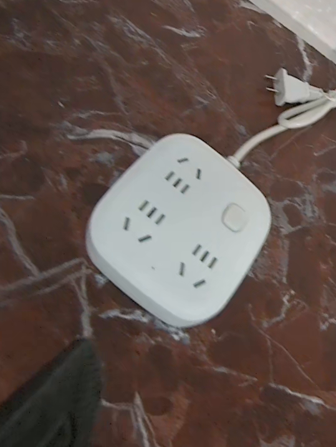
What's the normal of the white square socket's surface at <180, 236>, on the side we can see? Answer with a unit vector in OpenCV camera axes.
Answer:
(0.21, -0.28, -0.94)
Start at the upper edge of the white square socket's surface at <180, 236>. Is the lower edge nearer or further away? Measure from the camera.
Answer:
Nearer.
